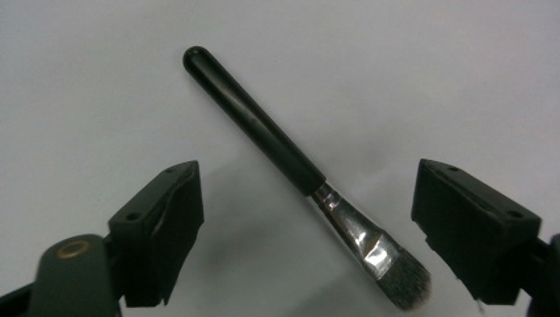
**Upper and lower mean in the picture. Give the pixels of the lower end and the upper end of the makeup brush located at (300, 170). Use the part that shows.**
(423, 302) and (187, 50)

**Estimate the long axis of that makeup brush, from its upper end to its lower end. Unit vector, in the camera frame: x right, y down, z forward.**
(0.68, 0.73, 0.06)

